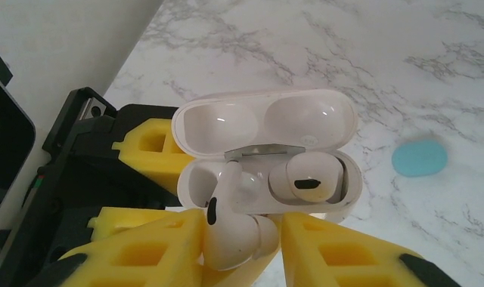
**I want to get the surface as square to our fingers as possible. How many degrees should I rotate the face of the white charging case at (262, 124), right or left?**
Turn it 9 deg right

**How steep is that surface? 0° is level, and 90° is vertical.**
39 deg

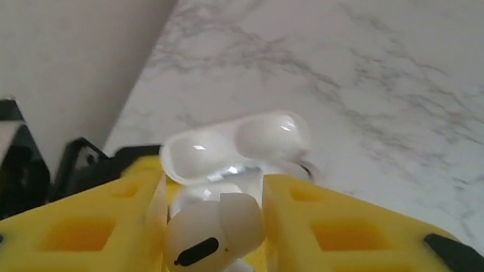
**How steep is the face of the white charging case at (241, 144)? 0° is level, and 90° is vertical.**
41 deg

